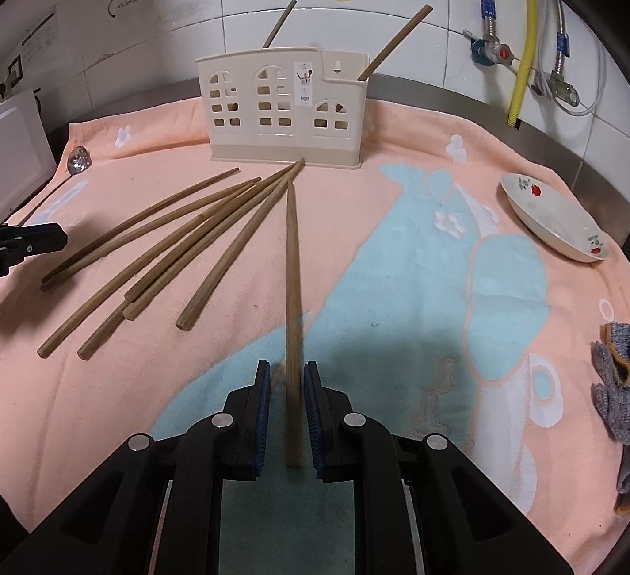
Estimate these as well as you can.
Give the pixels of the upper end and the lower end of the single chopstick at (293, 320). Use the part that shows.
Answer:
(291, 171) and (294, 468)
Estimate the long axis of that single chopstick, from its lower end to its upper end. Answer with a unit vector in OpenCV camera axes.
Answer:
x=-0.06, y=-0.74, z=0.66
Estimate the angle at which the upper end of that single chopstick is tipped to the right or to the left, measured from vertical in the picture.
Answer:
1° left.
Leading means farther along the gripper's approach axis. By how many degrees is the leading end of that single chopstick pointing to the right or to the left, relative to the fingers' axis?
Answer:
1° right.
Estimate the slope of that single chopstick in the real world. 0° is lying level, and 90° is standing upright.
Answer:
0°.
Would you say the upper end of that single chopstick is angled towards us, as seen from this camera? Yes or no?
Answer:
No.
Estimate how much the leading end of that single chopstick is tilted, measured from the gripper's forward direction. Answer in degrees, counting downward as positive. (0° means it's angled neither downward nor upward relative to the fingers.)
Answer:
-36
